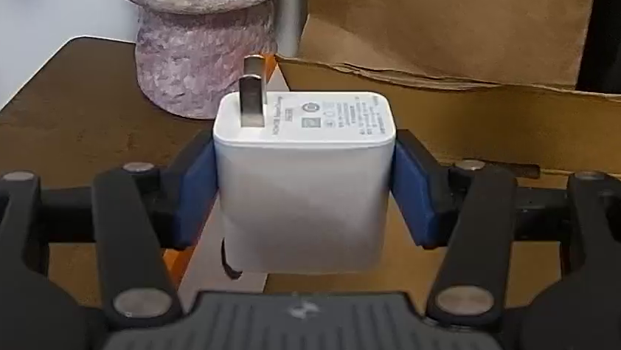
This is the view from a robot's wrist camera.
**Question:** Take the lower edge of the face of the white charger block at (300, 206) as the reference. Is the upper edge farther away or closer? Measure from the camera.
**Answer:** closer

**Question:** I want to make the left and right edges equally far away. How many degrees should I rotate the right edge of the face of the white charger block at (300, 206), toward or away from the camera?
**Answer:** turn it away from the camera by 2 deg

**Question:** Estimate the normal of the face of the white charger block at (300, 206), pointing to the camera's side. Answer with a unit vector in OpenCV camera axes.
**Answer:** (-0.01, 0.53, -0.85)

